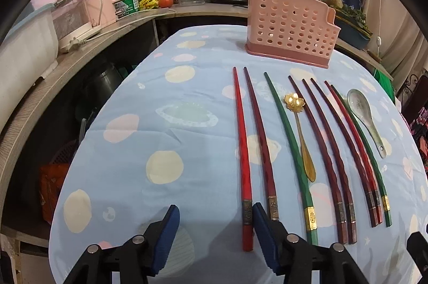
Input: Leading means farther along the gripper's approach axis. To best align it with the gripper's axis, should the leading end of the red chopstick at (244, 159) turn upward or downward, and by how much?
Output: turn it 47° downward
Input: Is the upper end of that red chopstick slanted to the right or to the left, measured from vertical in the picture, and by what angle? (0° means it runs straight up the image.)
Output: 4° to the left
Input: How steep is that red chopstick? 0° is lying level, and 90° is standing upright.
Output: 0°
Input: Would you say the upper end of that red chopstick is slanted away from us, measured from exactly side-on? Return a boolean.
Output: true
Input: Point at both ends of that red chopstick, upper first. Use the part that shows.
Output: (234, 67) and (247, 251)
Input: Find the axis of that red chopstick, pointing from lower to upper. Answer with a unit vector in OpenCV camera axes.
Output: (0.03, -0.81, 0.59)
